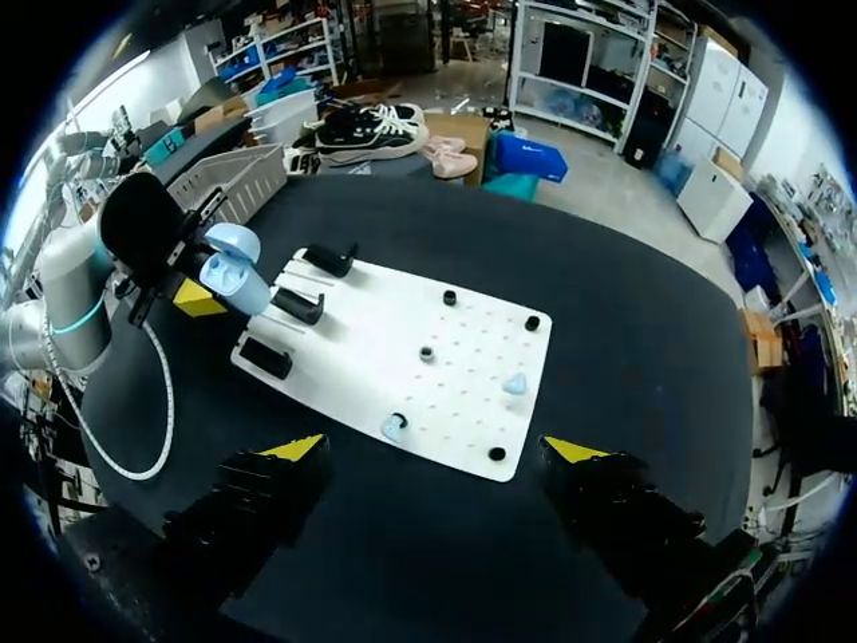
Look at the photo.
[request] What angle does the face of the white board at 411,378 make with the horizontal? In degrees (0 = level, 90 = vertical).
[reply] 0°
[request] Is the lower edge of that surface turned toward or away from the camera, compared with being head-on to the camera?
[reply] toward the camera
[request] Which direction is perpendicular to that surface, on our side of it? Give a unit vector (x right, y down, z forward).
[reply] (-0.04, -0.49, -0.87)
